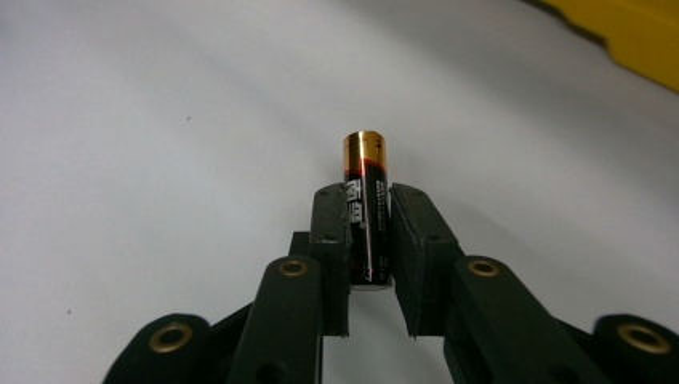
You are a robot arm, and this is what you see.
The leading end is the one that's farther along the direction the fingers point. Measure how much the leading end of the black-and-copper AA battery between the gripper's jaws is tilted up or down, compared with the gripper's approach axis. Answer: up by 57°
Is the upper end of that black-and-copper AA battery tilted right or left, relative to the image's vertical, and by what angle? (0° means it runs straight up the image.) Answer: left by 2°
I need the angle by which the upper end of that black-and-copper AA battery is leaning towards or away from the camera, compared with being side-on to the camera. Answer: away from the camera by 13°
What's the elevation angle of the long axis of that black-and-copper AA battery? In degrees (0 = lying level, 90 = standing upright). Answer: 10°
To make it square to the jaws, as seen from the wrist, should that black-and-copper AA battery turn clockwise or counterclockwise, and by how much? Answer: turn it clockwise by 1°
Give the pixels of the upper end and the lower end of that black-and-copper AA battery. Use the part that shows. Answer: 364,131 and 369,289
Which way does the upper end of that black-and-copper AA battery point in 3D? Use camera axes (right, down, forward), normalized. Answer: (-0.01, -0.96, 0.26)
